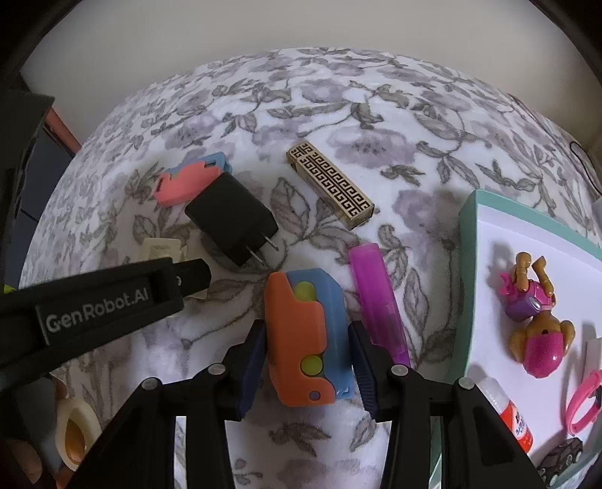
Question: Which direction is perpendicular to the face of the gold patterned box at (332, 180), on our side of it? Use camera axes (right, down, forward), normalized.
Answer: [-0.15, -0.41, -0.90]

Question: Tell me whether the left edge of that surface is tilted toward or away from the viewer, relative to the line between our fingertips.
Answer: away from the viewer

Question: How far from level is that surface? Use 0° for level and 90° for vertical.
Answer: 0 deg

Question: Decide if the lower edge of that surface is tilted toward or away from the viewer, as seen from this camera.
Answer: toward the viewer

